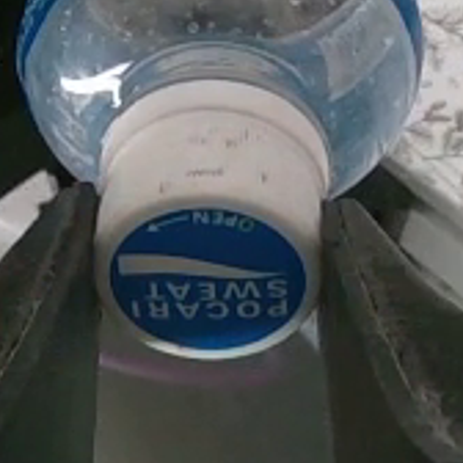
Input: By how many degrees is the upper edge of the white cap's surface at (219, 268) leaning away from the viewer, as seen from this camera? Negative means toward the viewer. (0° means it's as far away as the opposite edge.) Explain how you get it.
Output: Normal (right, down, forward): x=-0.02, y=0.53, z=-0.85
Result: -34
